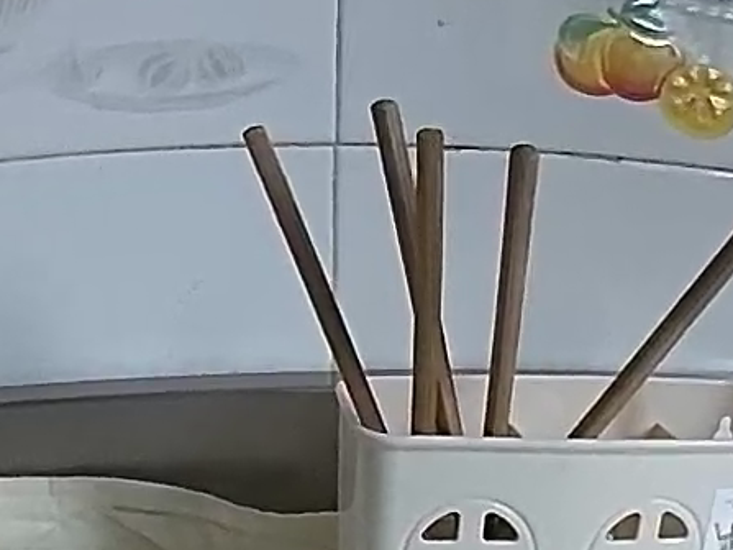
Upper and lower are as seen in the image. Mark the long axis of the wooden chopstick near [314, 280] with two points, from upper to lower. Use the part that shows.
[251, 126] and [376, 434]
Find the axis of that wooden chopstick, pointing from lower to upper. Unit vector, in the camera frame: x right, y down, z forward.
x=-0.35, y=-0.92, z=-0.19
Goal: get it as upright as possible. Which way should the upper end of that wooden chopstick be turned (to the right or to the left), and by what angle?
turn it right by 22°
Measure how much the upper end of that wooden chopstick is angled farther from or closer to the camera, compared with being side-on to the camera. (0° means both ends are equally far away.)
closer by 10°
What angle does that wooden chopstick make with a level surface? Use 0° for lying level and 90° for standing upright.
68°
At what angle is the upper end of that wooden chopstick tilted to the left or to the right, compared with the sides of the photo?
left by 22°
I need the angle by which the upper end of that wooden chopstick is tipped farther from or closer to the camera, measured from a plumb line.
0°
